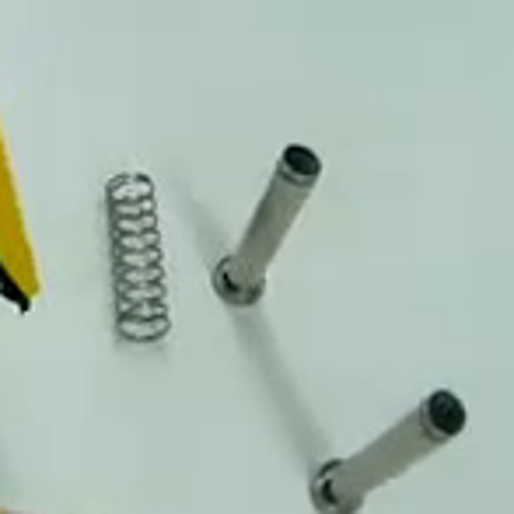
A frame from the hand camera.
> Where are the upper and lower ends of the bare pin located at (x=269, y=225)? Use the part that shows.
(x=309, y=148) and (x=226, y=301)
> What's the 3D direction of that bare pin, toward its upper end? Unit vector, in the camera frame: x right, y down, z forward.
[0.31, -0.54, -0.78]
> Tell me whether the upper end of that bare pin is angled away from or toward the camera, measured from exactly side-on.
Toward.
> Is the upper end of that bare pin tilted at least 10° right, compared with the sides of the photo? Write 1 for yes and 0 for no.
1
